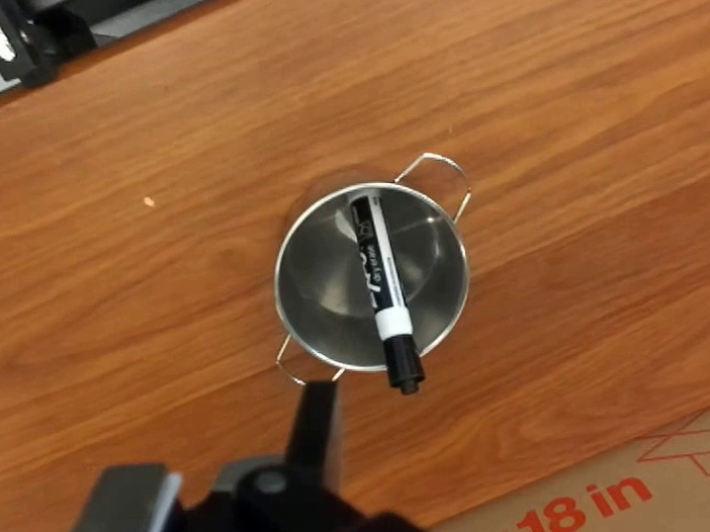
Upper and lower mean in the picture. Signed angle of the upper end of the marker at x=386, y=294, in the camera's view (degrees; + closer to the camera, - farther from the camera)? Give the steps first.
Ends: upper x=361, y=193; lower x=411, y=393
Axis, lower to upper (right, down, forward): x=-0.22, y=-0.92, z=0.32
Result: -16
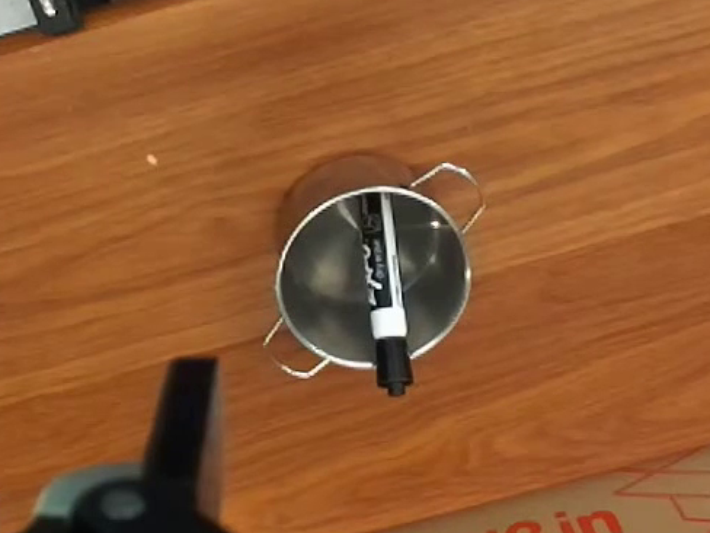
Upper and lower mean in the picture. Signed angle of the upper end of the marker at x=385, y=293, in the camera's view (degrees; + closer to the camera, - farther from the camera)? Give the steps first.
Ends: upper x=374, y=191; lower x=395, y=396
Axis, lower to upper (right, down, forward): x=-0.09, y=-0.97, z=0.24
Result: -12
